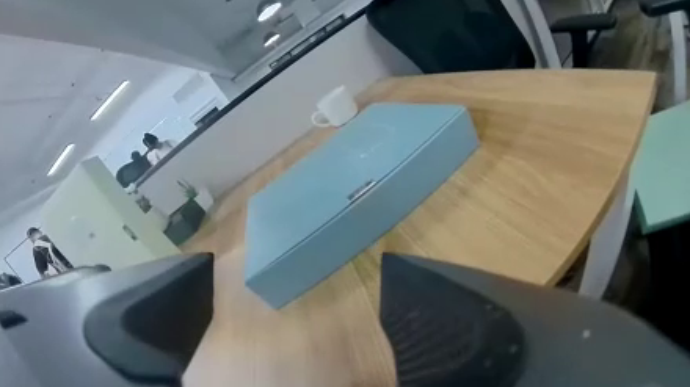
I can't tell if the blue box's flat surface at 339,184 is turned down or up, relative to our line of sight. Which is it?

up

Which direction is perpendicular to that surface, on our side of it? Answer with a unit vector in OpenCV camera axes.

(-0.51, -0.70, -0.49)

